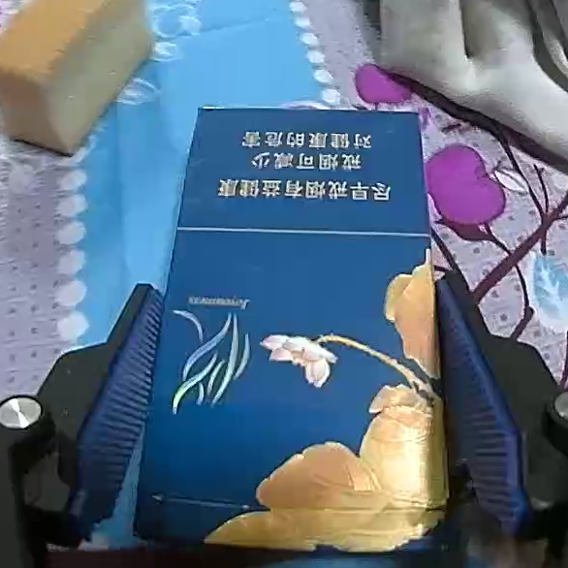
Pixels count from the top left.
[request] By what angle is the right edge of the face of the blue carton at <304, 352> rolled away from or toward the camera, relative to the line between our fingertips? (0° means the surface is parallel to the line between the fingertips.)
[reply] 2 degrees toward the camera
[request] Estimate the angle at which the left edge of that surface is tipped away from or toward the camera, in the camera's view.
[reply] 1 degree away from the camera
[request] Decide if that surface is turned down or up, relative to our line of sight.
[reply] up
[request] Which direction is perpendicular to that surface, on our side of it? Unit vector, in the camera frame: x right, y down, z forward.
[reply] (-0.04, -0.42, -0.91)
